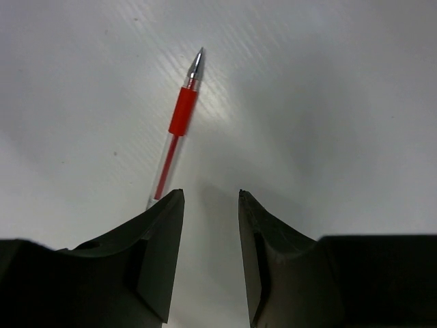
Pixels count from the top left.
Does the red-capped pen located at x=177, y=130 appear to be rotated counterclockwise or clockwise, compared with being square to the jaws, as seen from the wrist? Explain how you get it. Ends: upper x=202, y=47; lower x=152, y=210
Axis, lower to upper (right, down, forward): (0.33, -0.89, -0.31)
Fingers: (0.00, -0.76, 0.64)
Result: Clockwise
